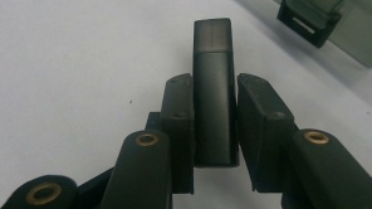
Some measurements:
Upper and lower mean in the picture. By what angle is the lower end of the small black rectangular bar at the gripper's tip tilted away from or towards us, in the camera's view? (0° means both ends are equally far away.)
Towards by 22°.
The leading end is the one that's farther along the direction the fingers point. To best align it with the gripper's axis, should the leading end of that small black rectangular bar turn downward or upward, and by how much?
Turn it down by 54°.
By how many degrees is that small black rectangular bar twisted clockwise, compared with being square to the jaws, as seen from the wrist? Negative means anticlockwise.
-1
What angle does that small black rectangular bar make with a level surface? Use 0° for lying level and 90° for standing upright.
0°.
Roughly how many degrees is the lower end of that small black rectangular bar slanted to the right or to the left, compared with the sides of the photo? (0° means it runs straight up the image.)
Right by 2°.
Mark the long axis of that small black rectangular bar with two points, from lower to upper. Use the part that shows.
(217, 167) and (212, 20)
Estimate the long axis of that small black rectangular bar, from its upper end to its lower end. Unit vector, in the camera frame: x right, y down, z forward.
(0.00, 0.95, -0.31)
